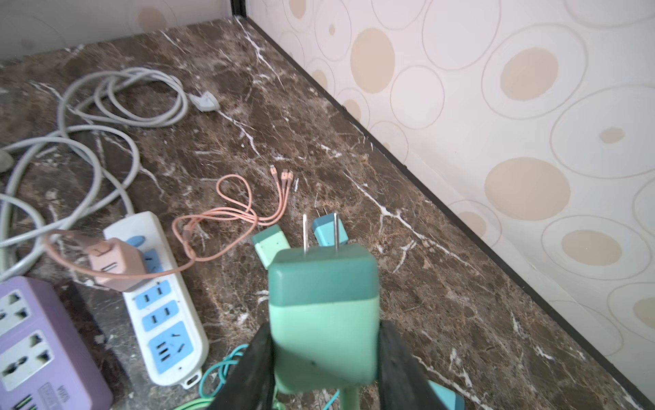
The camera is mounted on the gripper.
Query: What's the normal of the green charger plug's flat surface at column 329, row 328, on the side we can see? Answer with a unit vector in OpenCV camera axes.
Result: (0.05, 0.01, -1.00)
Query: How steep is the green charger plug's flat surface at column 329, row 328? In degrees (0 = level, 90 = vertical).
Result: 31 degrees.
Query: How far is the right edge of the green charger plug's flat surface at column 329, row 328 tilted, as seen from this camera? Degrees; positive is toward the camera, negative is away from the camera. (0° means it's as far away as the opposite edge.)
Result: -4
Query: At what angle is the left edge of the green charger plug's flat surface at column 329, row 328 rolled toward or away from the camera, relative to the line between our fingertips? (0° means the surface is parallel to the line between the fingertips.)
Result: Toward by 2 degrees.
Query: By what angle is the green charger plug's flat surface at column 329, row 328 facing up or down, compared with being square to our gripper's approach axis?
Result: Up by 27 degrees.
